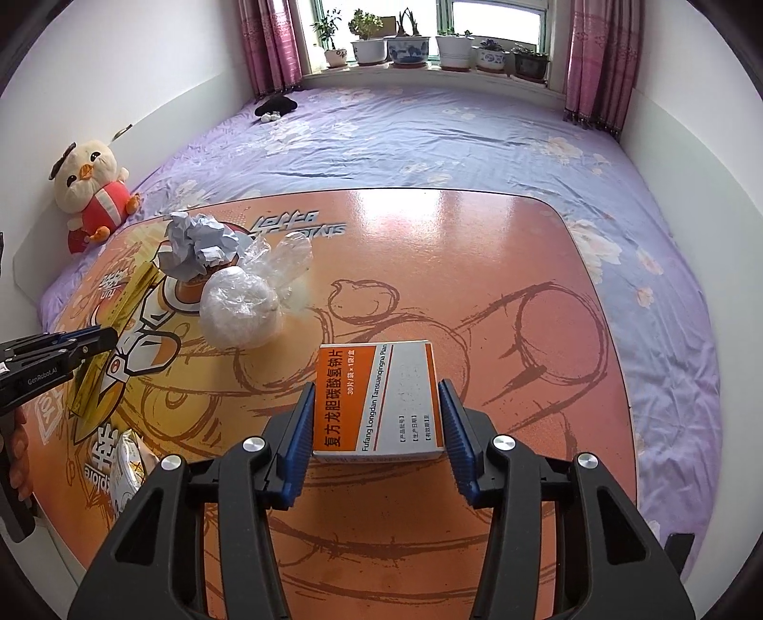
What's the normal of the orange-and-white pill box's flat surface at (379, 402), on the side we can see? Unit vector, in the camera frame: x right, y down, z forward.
[-0.01, -0.63, -0.78]

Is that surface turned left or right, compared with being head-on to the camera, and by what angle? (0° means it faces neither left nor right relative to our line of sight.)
1 degree left.

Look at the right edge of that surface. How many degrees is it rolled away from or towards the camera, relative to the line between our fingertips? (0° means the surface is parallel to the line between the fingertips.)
1 degree towards.

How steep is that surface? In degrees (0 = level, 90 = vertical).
4 degrees.

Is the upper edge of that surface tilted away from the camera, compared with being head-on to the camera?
Yes.

